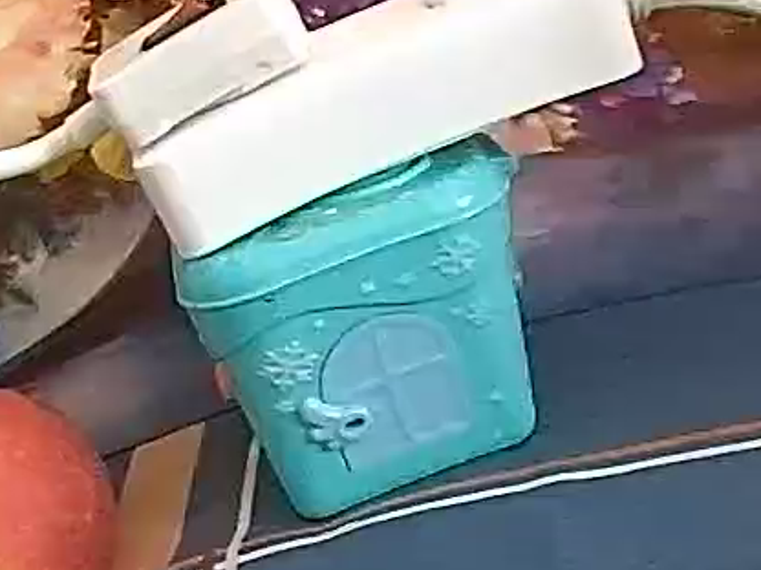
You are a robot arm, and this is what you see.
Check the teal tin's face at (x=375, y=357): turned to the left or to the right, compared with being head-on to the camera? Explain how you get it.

Normal (right, down, forward): x=0.19, y=0.42, z=-0.89
Result: to the right

